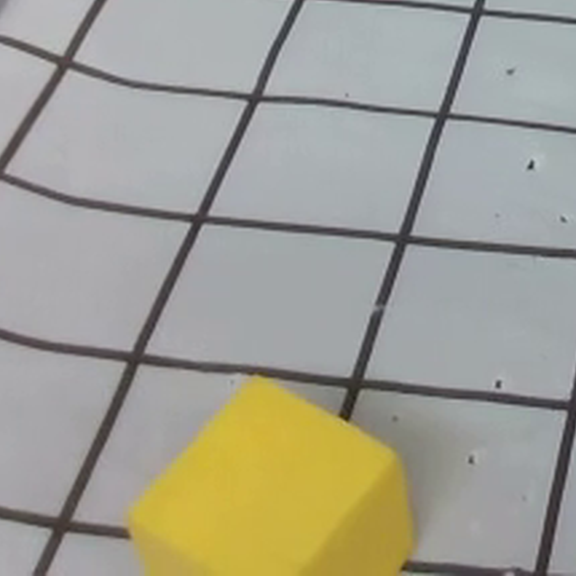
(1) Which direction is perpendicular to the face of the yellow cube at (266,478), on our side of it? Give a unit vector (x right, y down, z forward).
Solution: x=-0.16, y=-0.61, z=-0.77
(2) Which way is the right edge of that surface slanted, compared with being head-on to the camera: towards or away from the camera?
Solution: Towards
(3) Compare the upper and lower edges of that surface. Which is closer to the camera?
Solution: Lower
